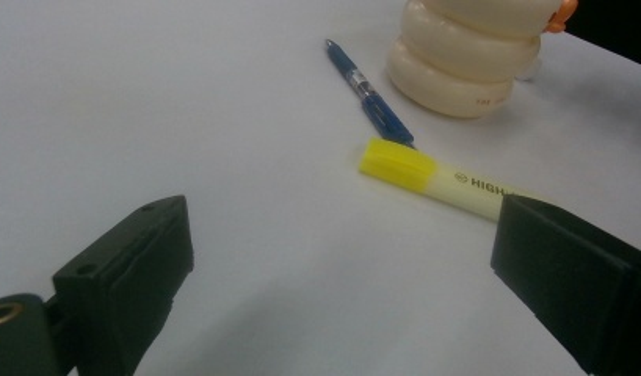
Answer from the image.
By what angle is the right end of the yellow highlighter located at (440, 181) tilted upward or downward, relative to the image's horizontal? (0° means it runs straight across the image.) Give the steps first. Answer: Ends: right (528, 214); left (364, 152)
Result: downward by 21 deg
